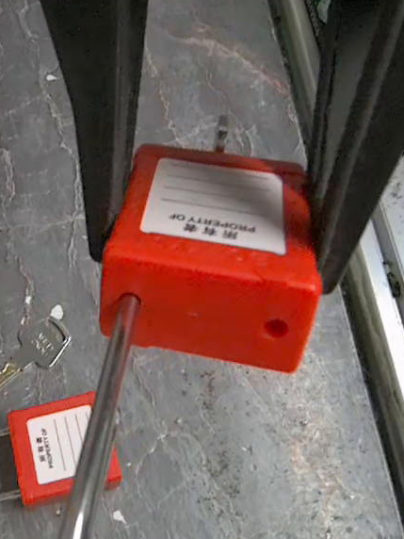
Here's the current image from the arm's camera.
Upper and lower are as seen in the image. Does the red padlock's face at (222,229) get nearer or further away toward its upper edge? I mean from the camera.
further away
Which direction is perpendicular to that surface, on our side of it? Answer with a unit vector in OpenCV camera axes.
(0.13, -0.78, -0.61)
